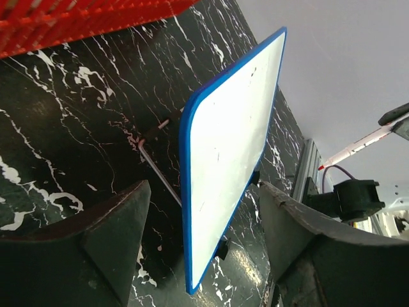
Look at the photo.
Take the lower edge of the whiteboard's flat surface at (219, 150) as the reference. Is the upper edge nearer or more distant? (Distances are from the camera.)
Nearer.
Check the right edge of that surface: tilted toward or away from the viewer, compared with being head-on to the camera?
Away from the viewer.
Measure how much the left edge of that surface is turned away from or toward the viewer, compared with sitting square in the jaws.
65° toward the viewer.
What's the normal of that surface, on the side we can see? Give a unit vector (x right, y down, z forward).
x=0.90, y=0.27, z=-0.33
